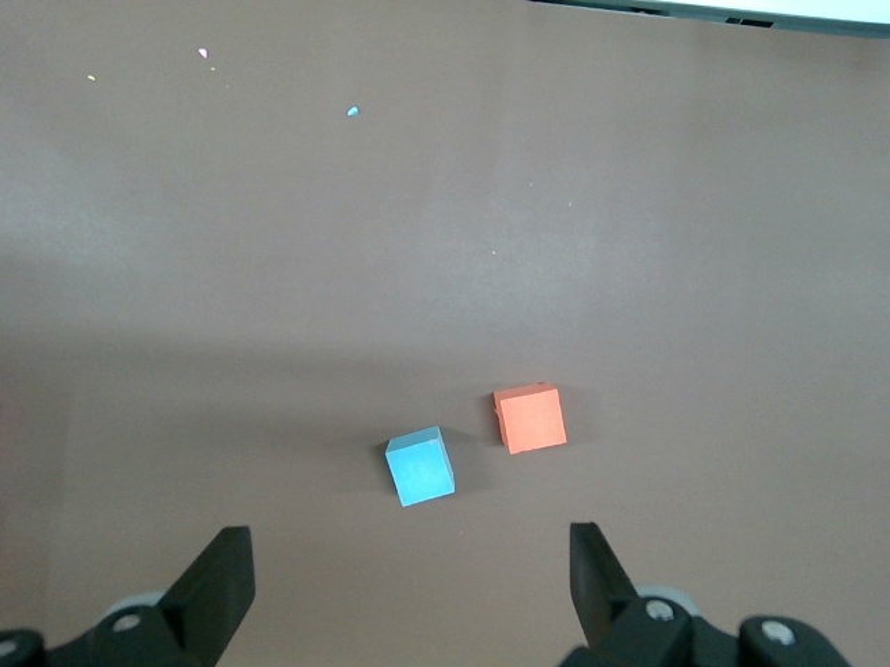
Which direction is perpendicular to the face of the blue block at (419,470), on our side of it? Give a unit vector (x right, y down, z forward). (0.01, 0.06, -1.00)
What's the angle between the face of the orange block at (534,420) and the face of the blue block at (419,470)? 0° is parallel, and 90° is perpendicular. 1 deg
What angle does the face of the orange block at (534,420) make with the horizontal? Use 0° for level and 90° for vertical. 0 deg
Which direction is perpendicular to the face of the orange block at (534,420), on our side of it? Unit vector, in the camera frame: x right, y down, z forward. (0.02, 0.06, -1.00)
